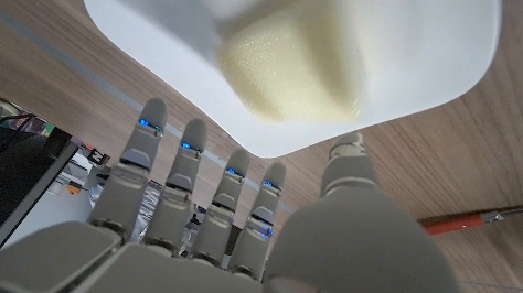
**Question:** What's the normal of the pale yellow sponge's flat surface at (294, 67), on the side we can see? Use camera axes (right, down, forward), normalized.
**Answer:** (-0.28, 0.80, -0.54)

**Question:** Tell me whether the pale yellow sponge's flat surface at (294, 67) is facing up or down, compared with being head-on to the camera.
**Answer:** Down

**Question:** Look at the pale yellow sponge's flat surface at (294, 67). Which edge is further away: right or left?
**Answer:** Left

